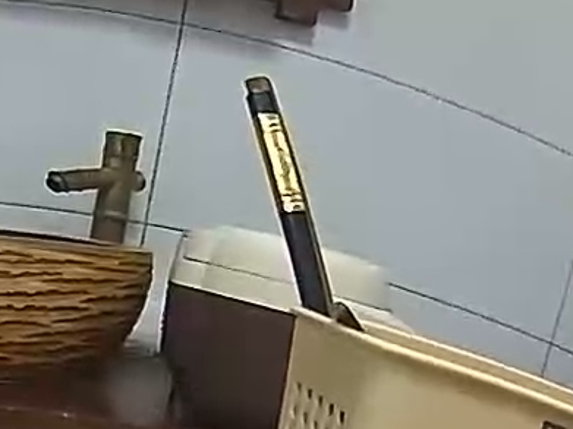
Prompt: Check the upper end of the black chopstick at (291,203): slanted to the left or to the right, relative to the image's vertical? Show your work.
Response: Ends: upper (252,77); lower (325,331)
Result: To the left.

